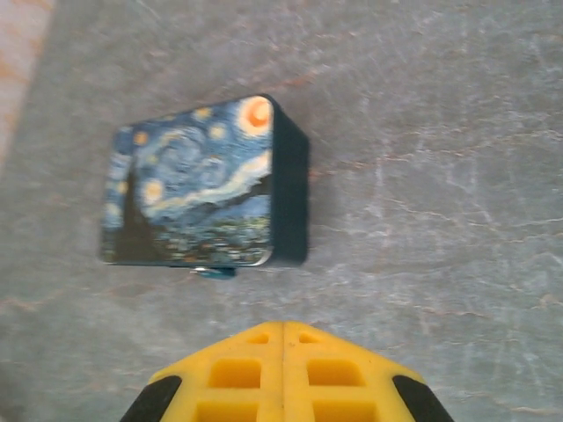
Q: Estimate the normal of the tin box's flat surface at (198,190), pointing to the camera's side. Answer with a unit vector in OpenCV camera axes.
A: (-0.44, -0.17, -0.88)
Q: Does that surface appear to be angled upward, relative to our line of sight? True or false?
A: true
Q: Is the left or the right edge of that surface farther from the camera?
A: left
